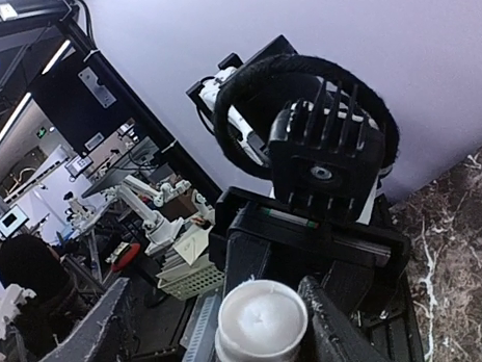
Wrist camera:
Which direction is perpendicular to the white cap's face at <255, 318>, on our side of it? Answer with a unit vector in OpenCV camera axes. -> (0.04, -0.46, -0.89)
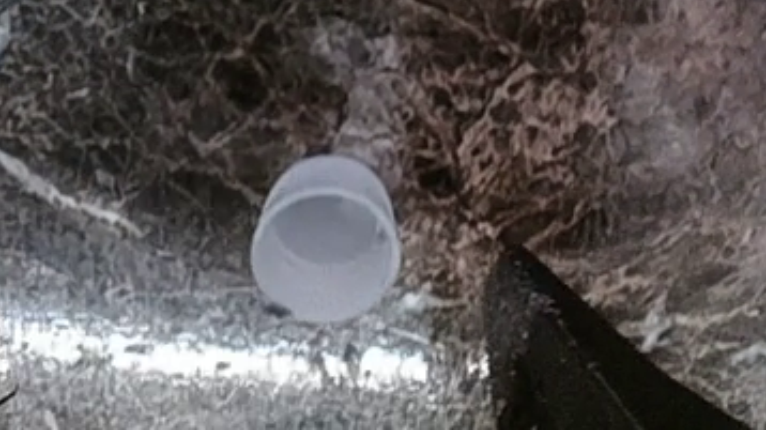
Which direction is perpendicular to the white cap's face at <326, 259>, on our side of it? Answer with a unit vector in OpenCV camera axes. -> (0.02, 0.21, -0.98)
